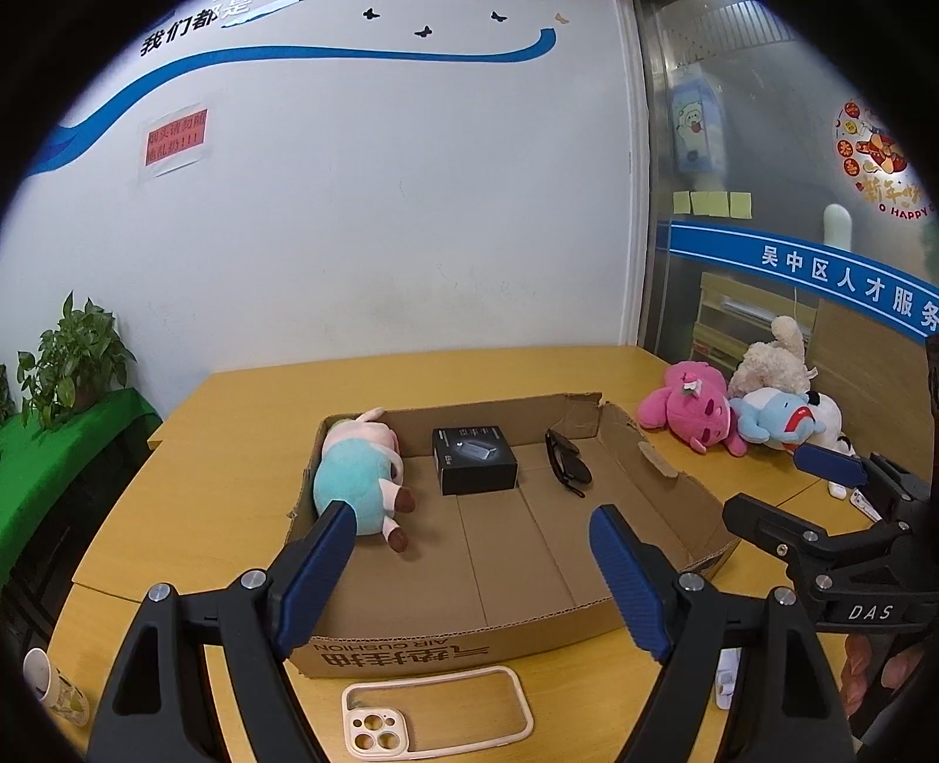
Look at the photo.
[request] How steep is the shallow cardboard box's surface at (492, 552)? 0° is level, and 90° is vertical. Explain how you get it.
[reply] Normal (right, down, forward): (0.01, -0.92, -0.40)
Up: (0.01, -0.92, -0.39)
Result: 1°
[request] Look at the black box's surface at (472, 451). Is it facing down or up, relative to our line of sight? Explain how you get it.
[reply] Normal (right, down, forward): (0.06, -0.91, -0.40)
Result: Up
